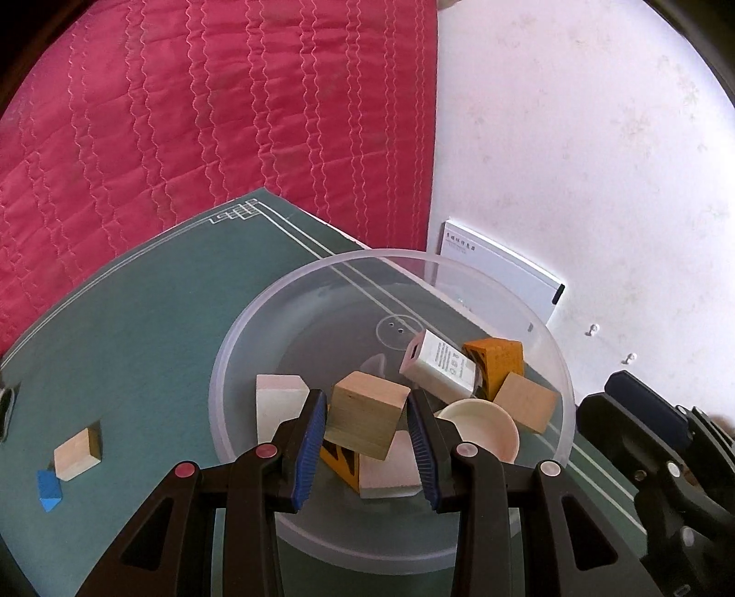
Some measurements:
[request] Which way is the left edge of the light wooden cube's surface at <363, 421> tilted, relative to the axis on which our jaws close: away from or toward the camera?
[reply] Away from the camera.
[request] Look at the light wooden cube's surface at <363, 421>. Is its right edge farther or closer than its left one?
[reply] Closer.
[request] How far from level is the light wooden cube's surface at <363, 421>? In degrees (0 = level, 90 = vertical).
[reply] 53 degrees.
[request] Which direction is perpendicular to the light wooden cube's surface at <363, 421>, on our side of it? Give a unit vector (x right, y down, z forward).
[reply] (-0.34, 0.06, -0.94)
